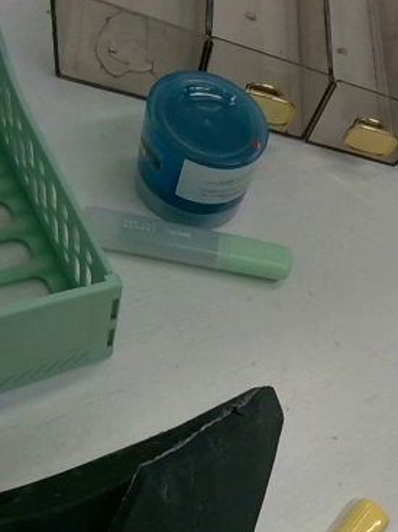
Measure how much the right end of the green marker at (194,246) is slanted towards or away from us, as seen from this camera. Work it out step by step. Ends: right (291,266); left (83,224)
Axis, left to right (right, down, forward): x=0.98, y=0.18, z=0.04
Result: 2° away from us
